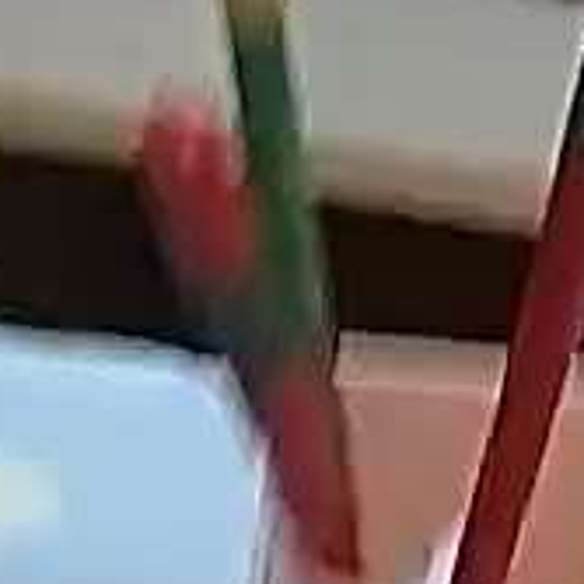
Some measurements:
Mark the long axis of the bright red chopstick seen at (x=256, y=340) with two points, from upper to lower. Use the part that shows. (x=157, y=100) and (x=354, y=580)
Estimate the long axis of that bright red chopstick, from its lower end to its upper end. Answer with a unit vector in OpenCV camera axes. (-0.24, -0.64, -0.73)
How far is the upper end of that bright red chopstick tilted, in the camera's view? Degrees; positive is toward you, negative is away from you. 49
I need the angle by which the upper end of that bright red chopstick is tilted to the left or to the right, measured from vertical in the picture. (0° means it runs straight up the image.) Left by 22°.
